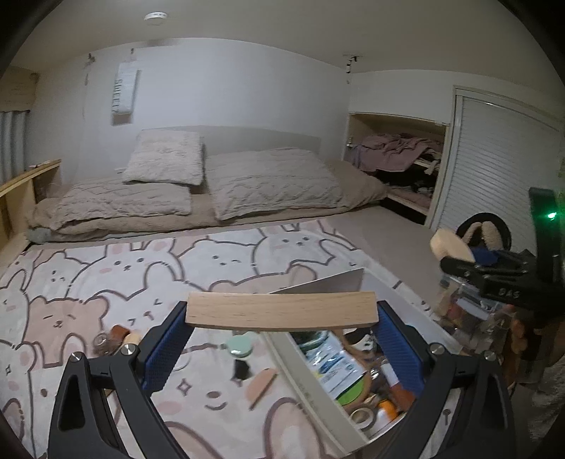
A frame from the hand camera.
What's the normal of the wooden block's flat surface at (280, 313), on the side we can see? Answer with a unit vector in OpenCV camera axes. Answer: [-0.03, -0.58, -0.82]
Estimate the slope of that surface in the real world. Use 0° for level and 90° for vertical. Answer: 30°
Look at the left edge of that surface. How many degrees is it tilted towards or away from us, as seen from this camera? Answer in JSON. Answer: {"direction": "away", "degrees": 2}
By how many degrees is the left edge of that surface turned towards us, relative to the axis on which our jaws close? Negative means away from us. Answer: -3
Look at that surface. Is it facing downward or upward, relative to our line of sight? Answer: up
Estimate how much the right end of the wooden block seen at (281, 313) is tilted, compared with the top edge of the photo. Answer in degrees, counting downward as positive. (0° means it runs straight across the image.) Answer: 0
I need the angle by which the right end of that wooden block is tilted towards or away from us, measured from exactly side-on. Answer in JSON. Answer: {"direction": "towards", "degrees": 2}
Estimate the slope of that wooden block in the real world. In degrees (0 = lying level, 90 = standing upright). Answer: 7°
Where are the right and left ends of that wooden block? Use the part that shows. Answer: (377, 308) and (186, 308)
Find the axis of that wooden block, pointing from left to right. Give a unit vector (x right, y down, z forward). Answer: [1.00, -0.01, -0.03]
